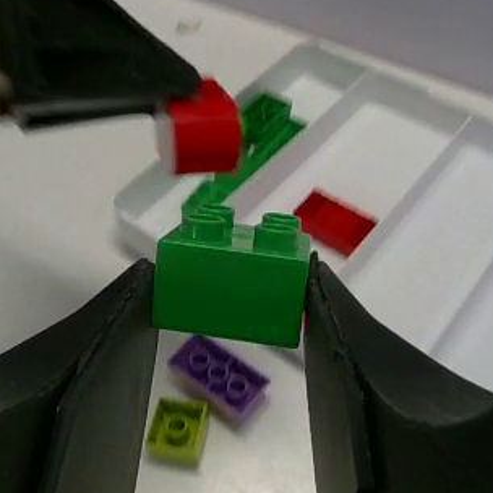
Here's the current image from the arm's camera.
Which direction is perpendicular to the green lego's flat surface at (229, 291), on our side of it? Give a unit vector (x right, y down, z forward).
x=-0.05, y=0.23, z=-0.97
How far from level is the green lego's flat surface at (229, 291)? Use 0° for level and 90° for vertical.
51 deg.
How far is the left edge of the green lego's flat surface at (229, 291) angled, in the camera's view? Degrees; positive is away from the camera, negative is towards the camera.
5
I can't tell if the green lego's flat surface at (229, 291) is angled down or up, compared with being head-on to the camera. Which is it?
Down.
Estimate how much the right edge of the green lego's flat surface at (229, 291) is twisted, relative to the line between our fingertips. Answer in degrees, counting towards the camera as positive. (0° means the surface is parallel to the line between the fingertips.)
2
